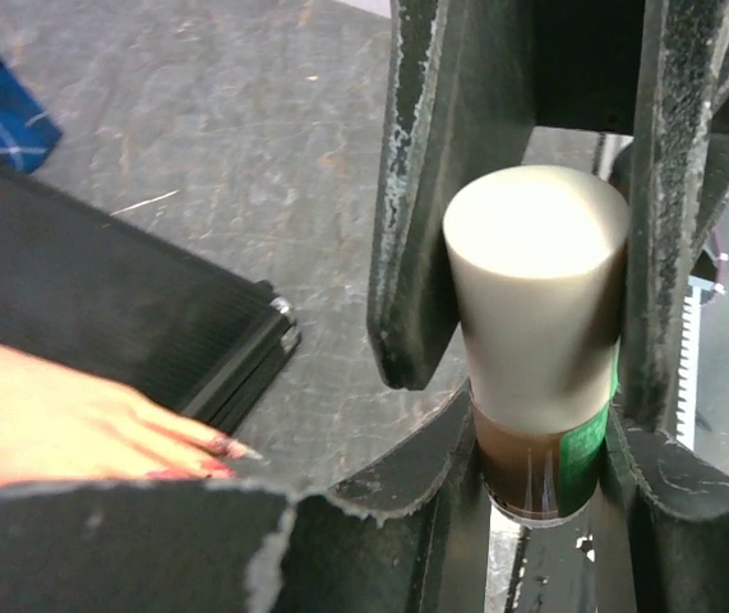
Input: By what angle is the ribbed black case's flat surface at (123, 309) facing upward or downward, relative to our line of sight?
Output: upward by 34°
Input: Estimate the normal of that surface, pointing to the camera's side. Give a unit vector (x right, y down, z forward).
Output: (-0.03, -0.53, -0.85)
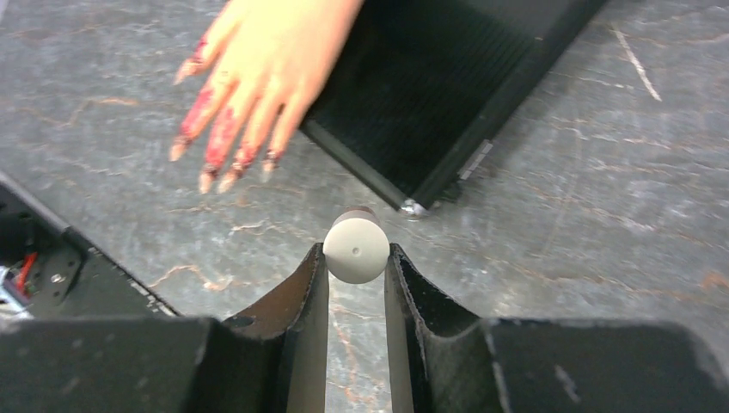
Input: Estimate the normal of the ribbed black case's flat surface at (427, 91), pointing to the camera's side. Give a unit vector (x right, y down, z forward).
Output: (-0.27, -0.07, -0.96)
